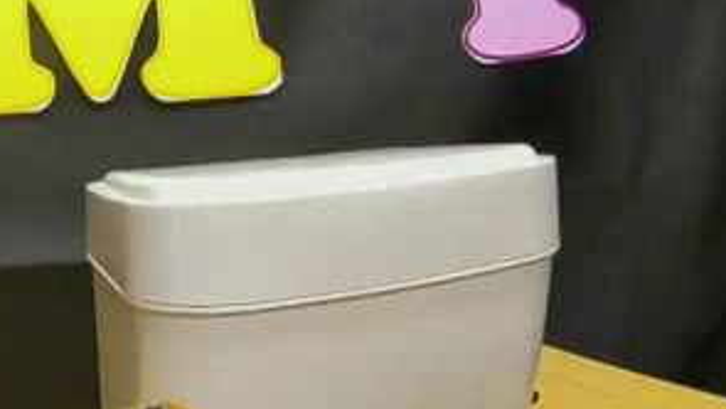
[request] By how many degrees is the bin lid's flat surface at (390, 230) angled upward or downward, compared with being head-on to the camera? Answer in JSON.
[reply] {"direction": "down", "degrees": 10}
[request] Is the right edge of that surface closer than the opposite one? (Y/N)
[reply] N
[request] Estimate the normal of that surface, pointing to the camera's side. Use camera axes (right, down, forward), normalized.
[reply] [0.46, 0.12, -0.88]
